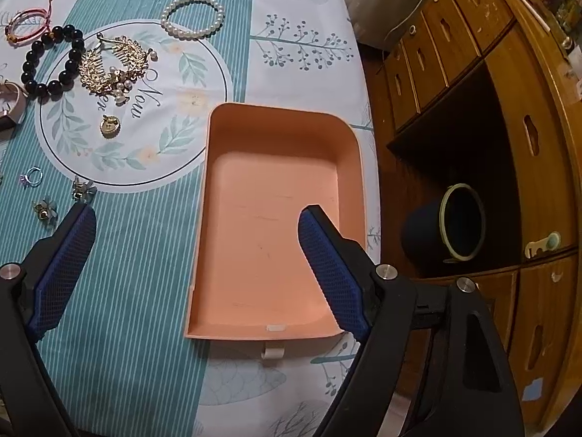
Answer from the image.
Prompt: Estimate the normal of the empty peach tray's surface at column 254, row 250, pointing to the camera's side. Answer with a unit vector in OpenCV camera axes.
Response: x=0.30, y=-0.16, z=-0.94

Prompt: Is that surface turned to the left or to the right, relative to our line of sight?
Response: to the right

